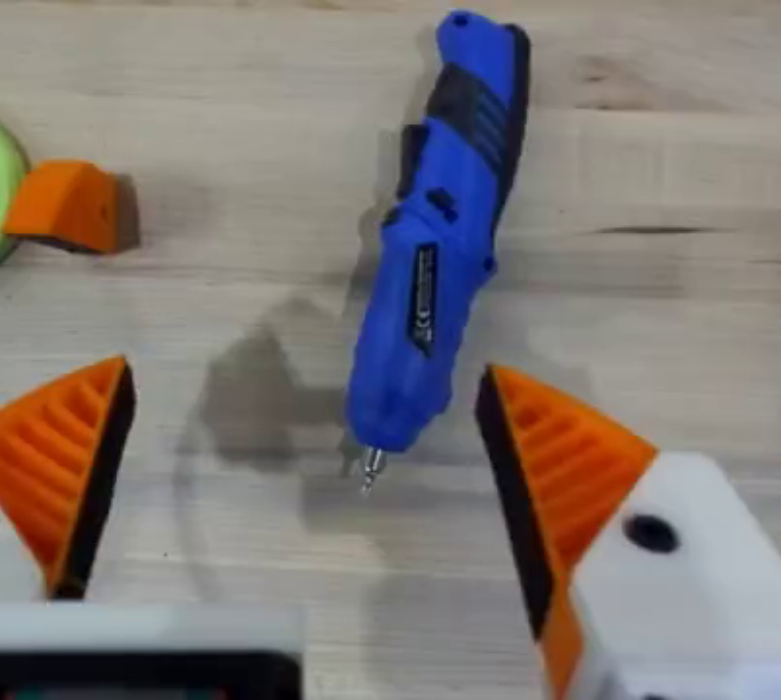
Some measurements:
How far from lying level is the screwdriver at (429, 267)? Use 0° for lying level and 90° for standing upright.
3°
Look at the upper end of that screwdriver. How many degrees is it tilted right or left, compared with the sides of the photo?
right by 15°
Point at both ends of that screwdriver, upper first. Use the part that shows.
(498, 17) and (367, 493)
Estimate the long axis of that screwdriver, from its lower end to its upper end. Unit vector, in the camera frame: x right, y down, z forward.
x=0.26, y=-0.96, z=0.03
